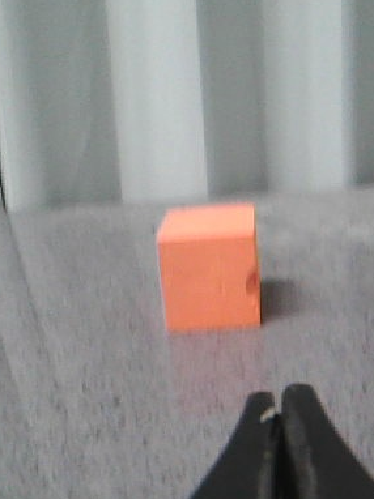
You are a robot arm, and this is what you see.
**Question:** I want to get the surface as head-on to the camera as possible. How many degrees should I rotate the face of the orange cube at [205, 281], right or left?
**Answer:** Turn it right by 9°

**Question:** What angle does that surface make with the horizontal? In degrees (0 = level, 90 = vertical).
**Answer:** 90°

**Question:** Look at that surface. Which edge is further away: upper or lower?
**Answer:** The lower edge

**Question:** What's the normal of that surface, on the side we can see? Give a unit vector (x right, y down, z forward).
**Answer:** (-0.17, 0.31, -0.93)

